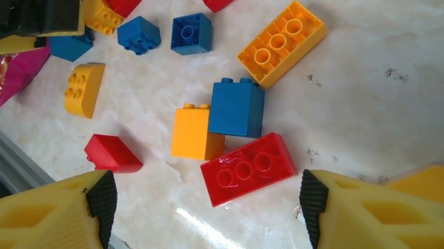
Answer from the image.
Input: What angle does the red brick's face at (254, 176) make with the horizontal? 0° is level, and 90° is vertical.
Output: 1 degree
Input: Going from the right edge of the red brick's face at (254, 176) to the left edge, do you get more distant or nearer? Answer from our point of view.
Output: more distant
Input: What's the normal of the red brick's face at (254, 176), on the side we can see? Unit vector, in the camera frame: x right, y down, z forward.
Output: x=-0.43, y=-0.12, z=-0.89
